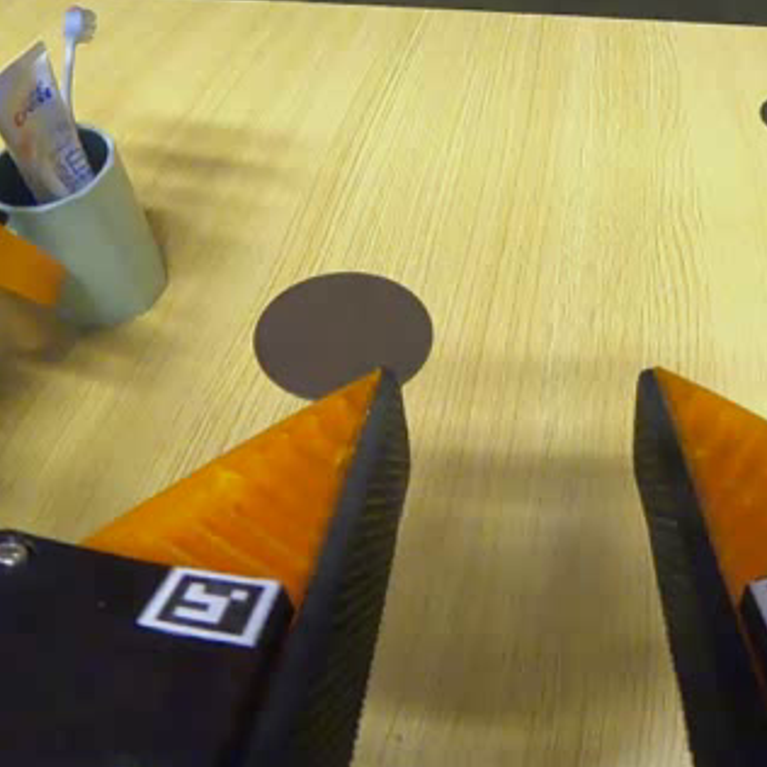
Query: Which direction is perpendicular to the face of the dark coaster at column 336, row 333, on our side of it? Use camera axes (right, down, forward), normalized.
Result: x=-0.13, y=-0.51, z=-0.85
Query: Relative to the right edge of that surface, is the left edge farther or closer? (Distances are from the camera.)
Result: farther
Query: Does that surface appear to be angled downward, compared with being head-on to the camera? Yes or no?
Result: no
